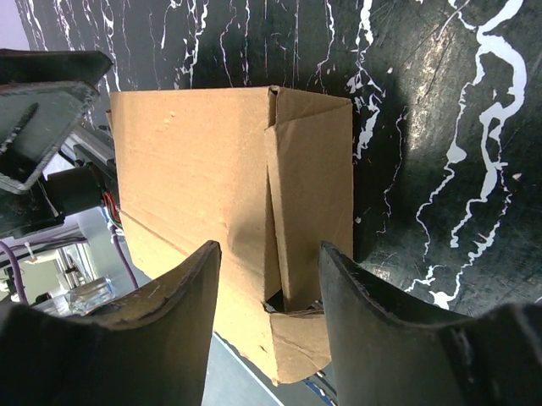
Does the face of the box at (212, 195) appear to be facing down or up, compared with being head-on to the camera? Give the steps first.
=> Normal (right, down, forward): (-0.73, 0.21, -0.65)
Result: down
